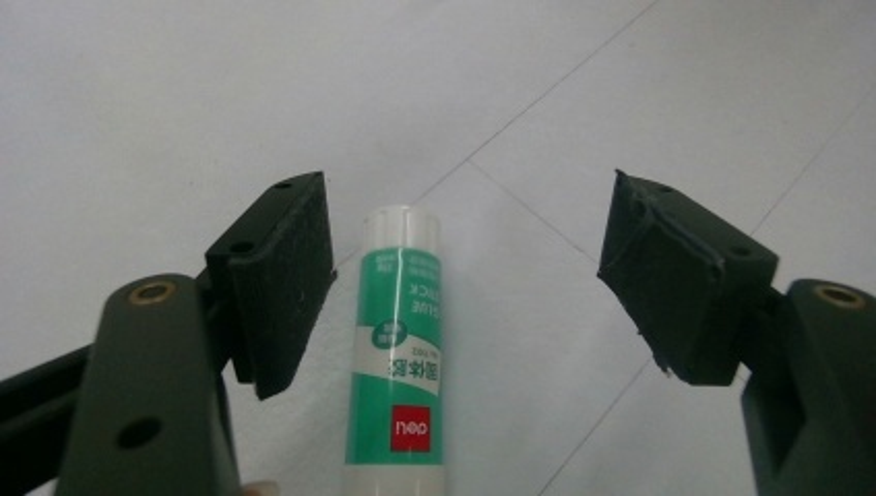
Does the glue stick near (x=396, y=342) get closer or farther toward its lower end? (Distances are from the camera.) closer
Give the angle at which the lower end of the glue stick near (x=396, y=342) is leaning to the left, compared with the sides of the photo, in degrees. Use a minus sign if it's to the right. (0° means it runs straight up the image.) 1
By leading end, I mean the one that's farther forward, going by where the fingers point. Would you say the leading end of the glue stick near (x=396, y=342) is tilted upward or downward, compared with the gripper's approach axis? up
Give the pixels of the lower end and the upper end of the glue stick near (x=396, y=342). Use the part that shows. (x=394, y=495) and (x=398, y=207)
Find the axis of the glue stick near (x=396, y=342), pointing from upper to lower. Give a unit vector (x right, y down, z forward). [0.03, 0.90, -0.44]
